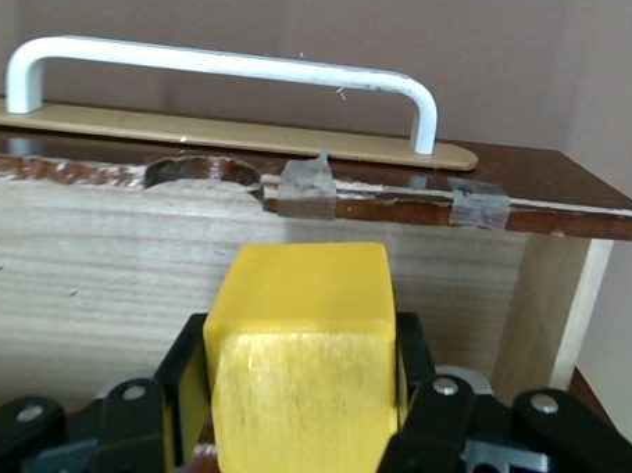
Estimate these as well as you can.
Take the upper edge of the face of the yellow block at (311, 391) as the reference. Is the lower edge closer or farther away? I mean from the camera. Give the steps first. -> Normal (right, down, forward): [-0.07, 0.35, -0.94]
Result: farther away
